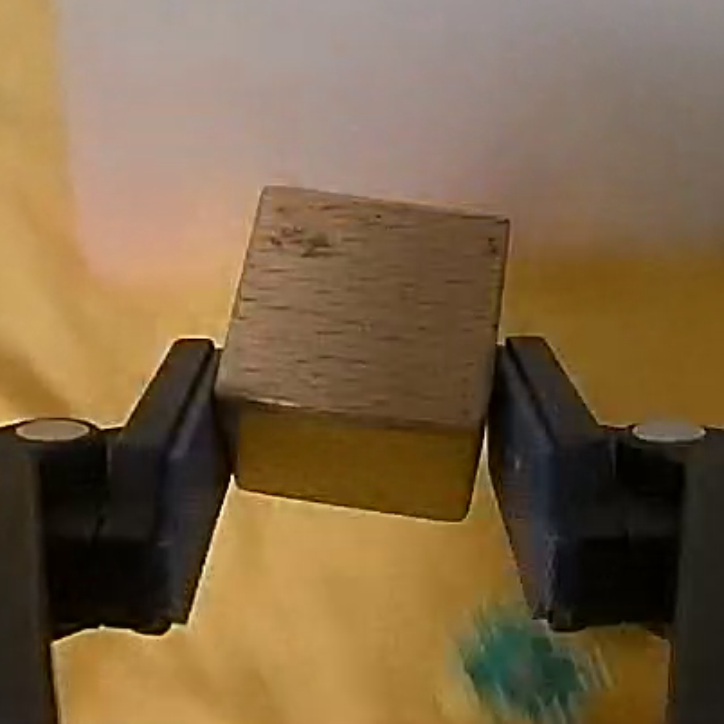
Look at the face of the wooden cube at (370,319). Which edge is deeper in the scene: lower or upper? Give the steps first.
Normal (right, down, forward): x=0.04, y=-0.54, z=-0.84
Result: Upper
